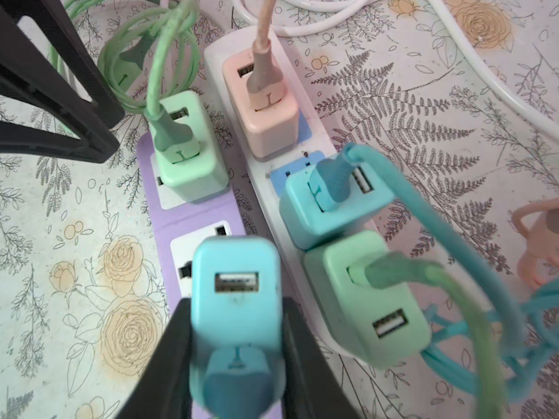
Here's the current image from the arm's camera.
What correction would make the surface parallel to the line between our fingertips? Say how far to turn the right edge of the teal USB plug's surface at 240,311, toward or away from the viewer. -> Turn it 1 deg away from the viewer.
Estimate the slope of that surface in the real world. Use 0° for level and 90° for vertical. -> 6 deg.
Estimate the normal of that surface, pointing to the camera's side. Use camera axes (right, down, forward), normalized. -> x=0.12, y=-0.07, z=-0.99
